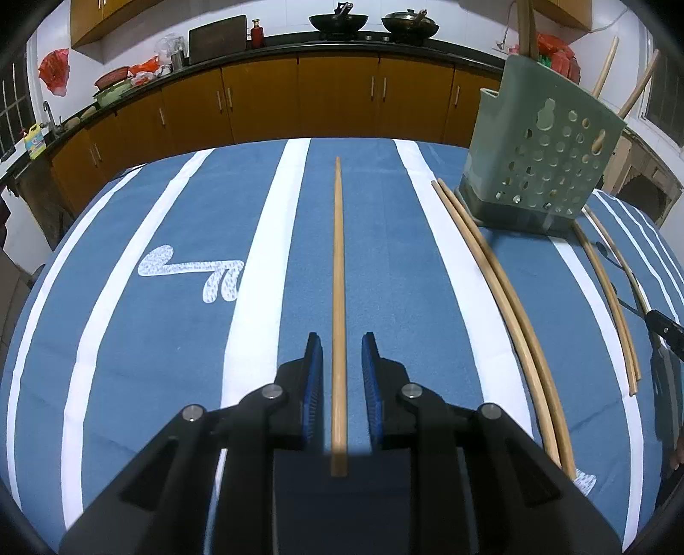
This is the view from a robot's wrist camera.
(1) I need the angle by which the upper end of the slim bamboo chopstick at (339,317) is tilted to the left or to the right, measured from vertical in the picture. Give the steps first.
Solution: Ends: upper (338,156); lower (340,477)
Result: 0°
